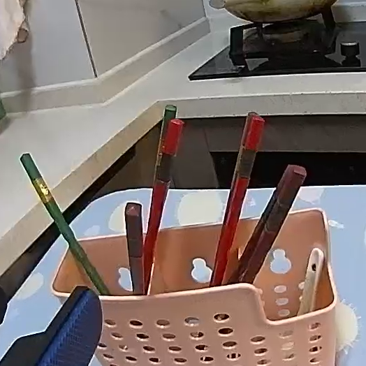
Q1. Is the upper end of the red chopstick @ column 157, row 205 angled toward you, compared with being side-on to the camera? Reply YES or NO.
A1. YES

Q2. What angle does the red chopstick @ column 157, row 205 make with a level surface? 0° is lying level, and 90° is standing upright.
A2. 65°.

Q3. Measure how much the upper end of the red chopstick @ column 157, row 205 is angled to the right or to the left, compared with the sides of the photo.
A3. To the right by 11°.

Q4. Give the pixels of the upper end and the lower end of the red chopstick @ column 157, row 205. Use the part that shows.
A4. column 174, row 118 and column 142, row 293

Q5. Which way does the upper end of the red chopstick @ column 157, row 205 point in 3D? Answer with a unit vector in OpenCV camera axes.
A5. [0.19, -0.89, -0.42]

